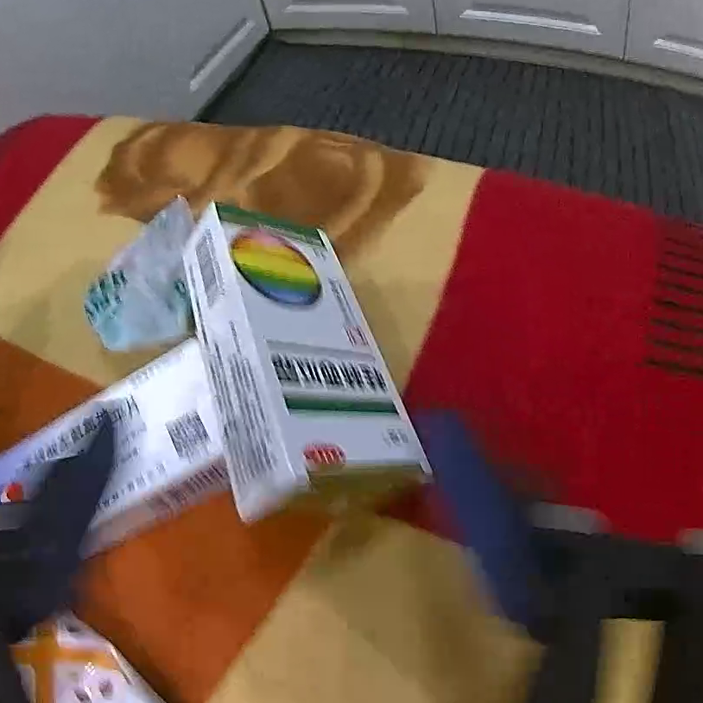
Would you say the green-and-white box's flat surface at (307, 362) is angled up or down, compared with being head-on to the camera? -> Up
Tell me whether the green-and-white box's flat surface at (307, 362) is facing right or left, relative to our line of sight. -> Right
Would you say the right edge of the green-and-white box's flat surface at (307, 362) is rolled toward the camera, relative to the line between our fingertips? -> No
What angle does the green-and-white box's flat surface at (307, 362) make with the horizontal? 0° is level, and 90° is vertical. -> 42°
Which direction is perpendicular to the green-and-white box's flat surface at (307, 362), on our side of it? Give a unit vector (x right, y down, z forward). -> (0.52, -0.59, -0.61)
